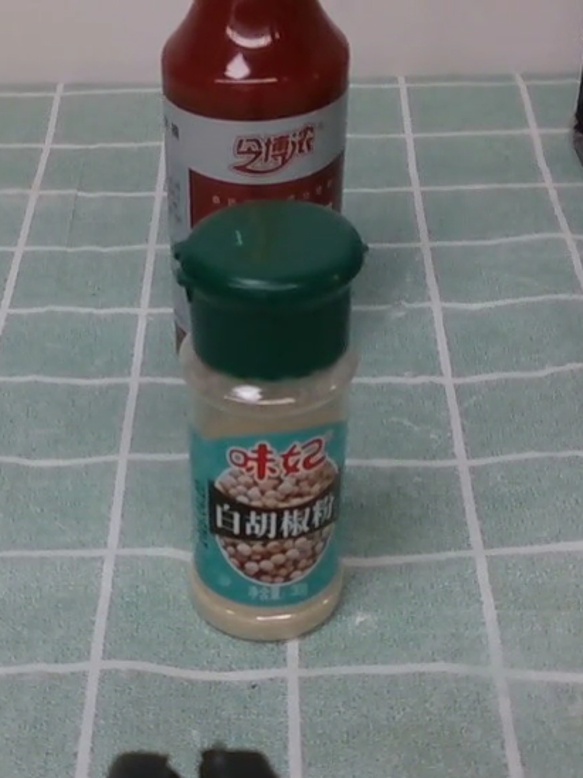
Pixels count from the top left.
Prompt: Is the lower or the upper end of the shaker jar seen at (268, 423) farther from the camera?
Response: Lower

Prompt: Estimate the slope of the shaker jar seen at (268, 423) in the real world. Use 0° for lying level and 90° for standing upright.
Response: 88 deg

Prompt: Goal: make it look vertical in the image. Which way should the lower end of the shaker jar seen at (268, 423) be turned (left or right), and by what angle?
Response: Turn it right by 1 deg

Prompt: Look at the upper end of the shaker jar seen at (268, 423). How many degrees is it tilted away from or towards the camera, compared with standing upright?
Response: Away by 2 deg

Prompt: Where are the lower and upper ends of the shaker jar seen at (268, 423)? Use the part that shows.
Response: (263, 639) and (274, 200)

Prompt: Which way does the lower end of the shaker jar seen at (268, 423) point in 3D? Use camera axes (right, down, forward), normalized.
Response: [-0.03, 0.82, 0.57]

